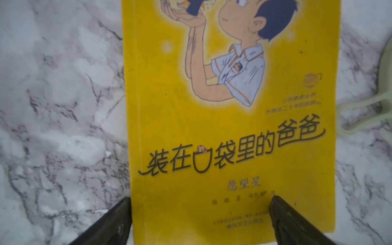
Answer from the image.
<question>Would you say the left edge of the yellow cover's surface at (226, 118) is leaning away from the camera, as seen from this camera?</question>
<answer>no</answer>
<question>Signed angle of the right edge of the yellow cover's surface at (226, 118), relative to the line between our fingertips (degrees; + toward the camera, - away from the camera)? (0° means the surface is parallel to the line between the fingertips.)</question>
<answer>-5</answer>
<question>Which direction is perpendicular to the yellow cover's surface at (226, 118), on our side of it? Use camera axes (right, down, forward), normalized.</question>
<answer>[0.08, 0.00, -1.00]</answer>
